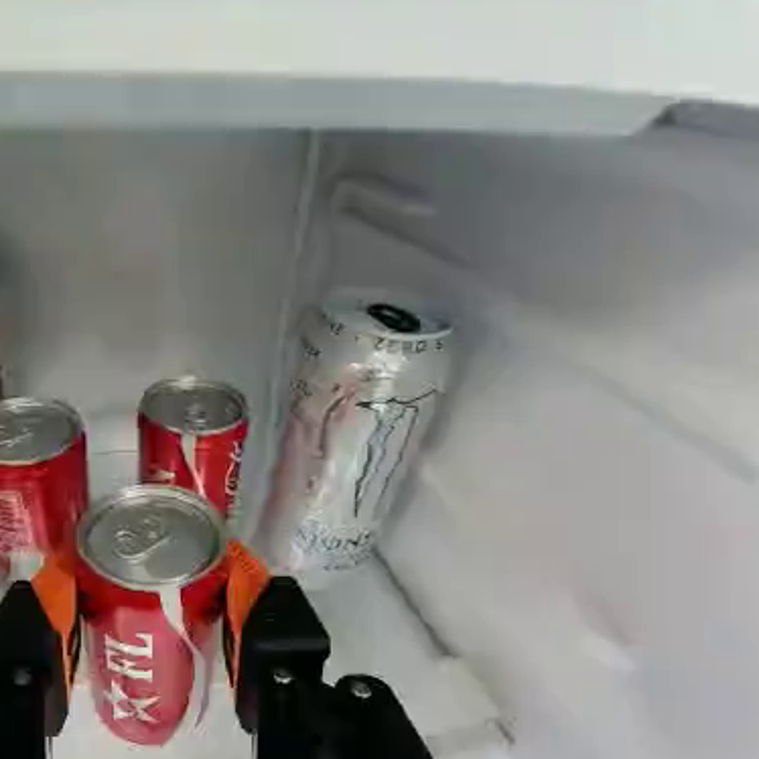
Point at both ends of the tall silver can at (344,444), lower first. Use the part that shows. (303,584) and (389,290)
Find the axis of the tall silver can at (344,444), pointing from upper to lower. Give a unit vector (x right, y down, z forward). (-0.23, 0.91, 0.34)
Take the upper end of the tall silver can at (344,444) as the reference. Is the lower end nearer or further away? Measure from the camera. Further away.
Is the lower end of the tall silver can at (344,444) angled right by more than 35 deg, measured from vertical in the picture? No.
